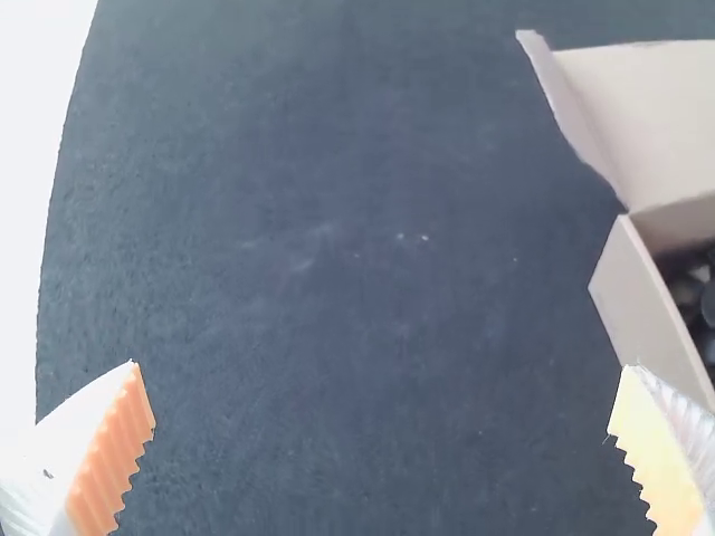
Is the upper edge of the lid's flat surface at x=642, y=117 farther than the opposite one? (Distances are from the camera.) Yes
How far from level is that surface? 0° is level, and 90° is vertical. 6 degrees
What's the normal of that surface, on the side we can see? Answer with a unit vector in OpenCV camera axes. (-0.12, -0.42, -0.90)
